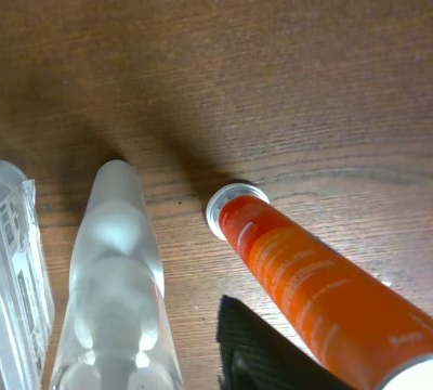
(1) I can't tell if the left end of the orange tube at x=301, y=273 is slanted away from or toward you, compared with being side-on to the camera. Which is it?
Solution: away from me
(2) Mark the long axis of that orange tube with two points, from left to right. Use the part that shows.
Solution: x=218, y=191 and x=418, y=387
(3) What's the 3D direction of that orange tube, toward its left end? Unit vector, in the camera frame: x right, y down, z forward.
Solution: [-0.24, -0.27, 0.93]
